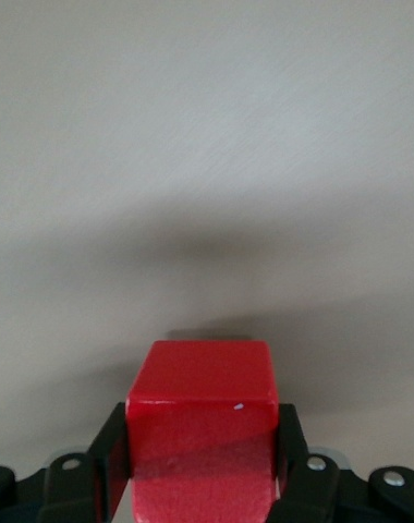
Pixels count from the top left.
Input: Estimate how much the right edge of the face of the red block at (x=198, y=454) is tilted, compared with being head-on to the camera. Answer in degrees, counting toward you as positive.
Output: 6
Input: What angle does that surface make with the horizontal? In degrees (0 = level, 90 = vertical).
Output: 2 degrees
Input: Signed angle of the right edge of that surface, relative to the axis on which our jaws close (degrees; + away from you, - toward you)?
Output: -1
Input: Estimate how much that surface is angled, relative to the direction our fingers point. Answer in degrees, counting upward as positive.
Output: -4
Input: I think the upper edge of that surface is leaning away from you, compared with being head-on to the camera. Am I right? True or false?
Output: false
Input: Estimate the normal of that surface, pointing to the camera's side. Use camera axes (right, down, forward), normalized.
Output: (-0.08, 0.15, -0.99)
